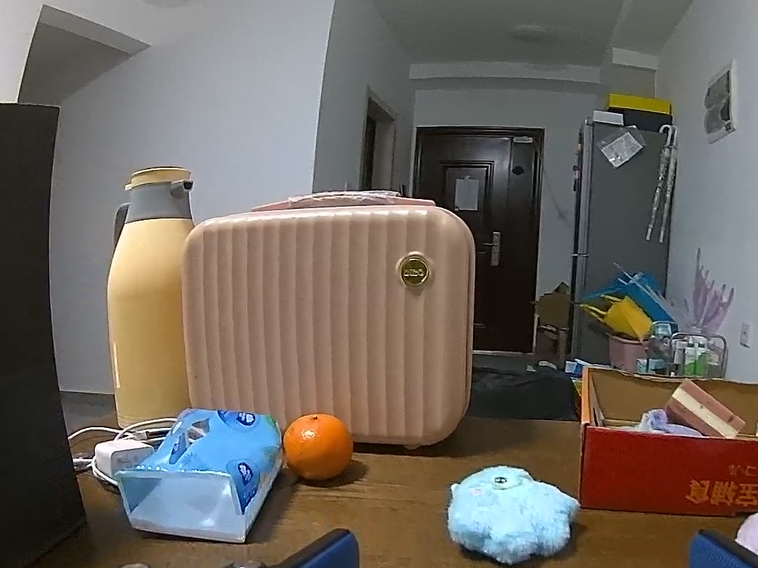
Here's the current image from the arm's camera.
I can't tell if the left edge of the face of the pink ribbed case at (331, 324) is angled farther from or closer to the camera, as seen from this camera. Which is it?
farther from the camera
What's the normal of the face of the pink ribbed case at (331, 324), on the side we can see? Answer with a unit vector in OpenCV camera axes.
(-0.23, 0.06, -0.97)
